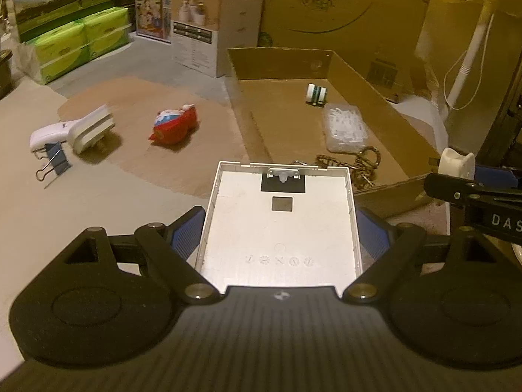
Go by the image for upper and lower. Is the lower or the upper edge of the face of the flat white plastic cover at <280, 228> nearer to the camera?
the lower edge
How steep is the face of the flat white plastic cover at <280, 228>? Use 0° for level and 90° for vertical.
10 deg
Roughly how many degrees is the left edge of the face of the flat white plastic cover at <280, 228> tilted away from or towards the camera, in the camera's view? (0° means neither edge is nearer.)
0 deg
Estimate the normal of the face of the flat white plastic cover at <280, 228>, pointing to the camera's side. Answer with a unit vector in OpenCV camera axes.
[-0.06, -0.57, -0.82]
